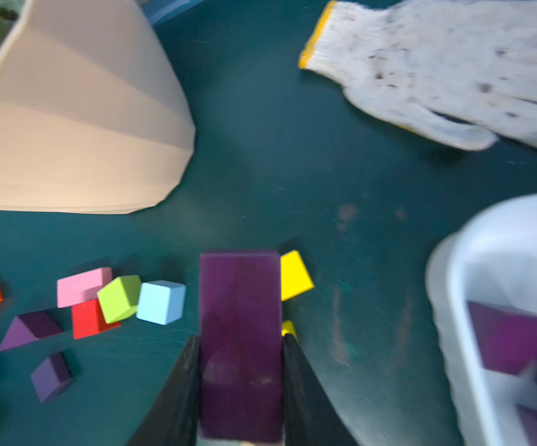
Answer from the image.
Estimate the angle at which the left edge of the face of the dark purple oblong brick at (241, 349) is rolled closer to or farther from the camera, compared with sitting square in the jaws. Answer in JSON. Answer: {"direction": "farther", "degrees": 6}
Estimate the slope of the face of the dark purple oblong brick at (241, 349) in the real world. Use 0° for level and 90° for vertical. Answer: 12 degrees
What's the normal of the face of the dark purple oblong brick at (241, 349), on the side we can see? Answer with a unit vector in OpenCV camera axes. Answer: x=0.03, y=-0.07, z=-1.00
